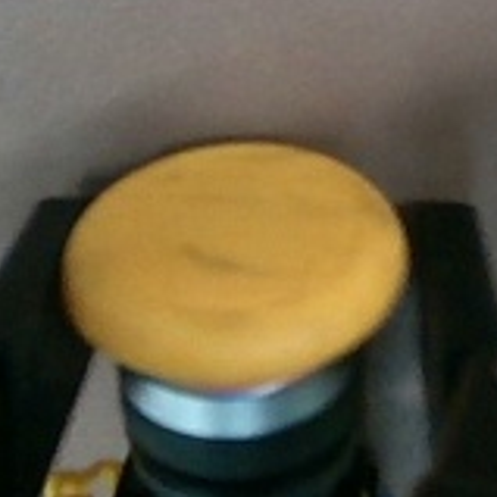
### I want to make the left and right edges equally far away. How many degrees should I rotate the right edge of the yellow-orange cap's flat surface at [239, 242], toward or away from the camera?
Turn it away from the camera by 8°.

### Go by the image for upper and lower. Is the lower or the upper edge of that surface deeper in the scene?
Upper.

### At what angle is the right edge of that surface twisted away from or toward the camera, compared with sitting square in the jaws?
Toward by 2°.

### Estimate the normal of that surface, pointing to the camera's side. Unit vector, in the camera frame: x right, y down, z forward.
x=-0.10, y=-0.67, z=-0.74

